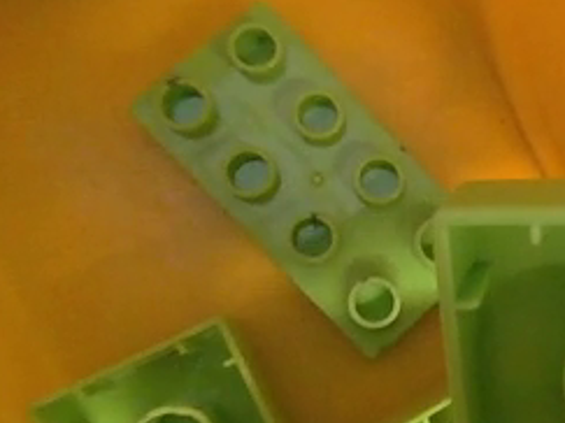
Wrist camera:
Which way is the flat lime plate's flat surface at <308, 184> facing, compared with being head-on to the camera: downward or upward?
up

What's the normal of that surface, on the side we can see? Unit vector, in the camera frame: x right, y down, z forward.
x=-0.13, y=-0.12, z=-0.98

